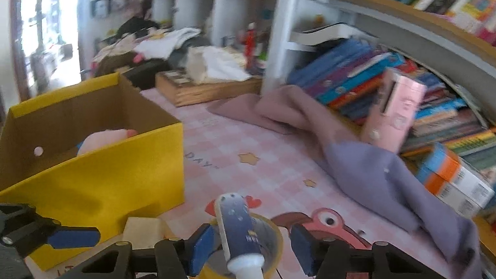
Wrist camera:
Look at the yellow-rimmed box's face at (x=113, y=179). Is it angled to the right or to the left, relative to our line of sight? To the right
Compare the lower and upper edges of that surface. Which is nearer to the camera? The upper edge
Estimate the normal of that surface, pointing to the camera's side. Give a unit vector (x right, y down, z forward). (0.68, 0.46, -0.58)
